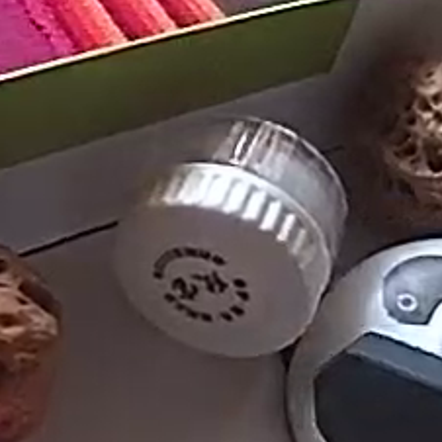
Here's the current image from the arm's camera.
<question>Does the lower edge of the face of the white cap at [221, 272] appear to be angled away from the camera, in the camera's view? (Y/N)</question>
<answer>Y</answer>
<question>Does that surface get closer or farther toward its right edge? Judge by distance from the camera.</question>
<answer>closer</answer>
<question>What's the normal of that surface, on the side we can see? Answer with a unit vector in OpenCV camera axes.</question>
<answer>[-0.30, 0.65, -0.70]</answer>
